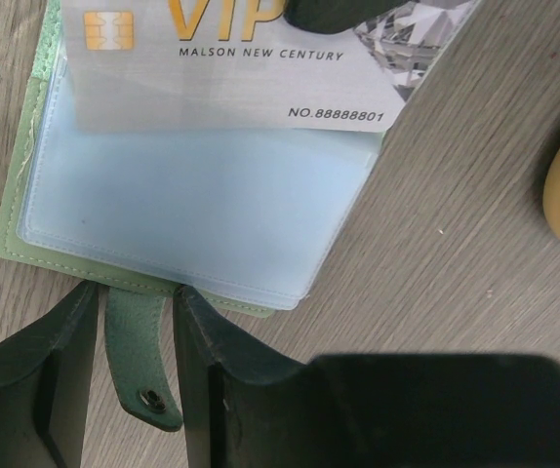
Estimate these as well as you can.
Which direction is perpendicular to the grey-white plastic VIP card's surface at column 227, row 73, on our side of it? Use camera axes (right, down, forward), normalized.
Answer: [0.27, 0.63, -0.73]
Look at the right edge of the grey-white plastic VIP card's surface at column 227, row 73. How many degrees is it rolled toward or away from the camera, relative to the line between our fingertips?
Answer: away by 2°
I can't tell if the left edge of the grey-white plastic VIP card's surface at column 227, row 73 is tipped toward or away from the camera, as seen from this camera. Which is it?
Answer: toward
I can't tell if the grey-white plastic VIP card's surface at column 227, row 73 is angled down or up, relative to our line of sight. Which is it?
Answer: down
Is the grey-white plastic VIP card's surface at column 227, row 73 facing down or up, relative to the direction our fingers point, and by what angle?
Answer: up by 10°
